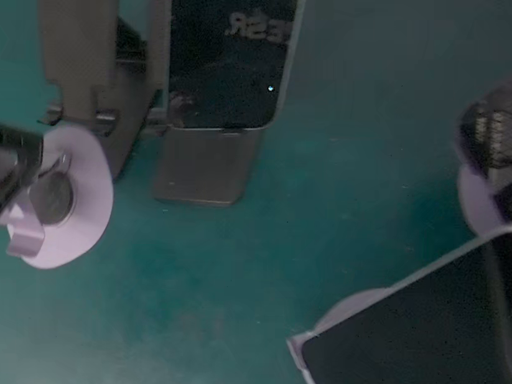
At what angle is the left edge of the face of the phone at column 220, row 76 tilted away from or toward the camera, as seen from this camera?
Away by 15 degrees.
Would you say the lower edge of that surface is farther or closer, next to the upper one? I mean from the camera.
Farther.
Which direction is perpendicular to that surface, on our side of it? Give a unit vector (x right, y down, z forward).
x=-0.21, y=0.54, z=-0.81
